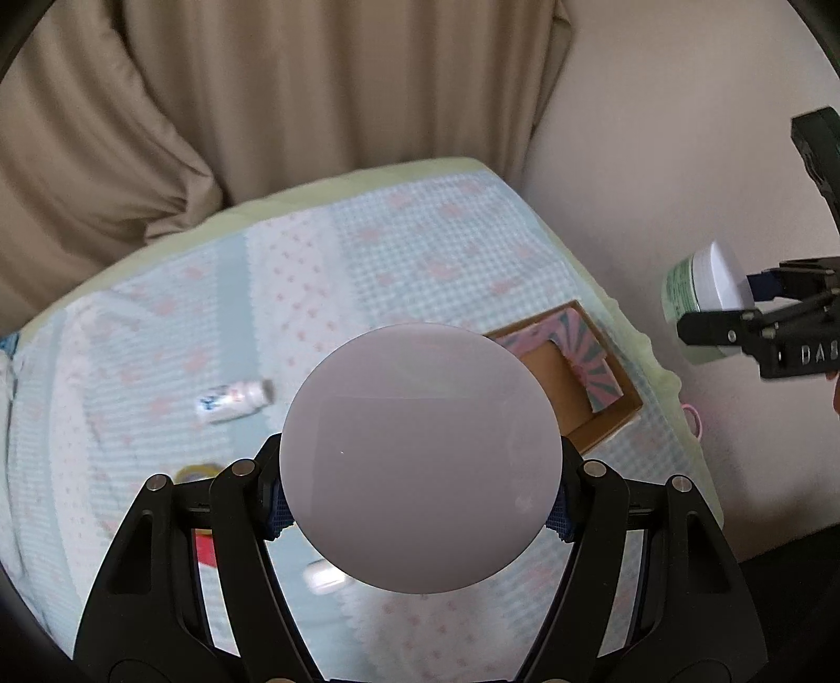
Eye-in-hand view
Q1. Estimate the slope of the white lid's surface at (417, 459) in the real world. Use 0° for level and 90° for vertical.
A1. 9°

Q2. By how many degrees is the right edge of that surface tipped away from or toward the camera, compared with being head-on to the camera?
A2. 2° away

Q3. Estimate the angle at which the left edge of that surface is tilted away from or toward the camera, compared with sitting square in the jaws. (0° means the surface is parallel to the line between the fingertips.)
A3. 1° toward

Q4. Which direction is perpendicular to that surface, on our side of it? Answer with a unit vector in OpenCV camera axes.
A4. x=0.04, y=-0.37, z=-0.93

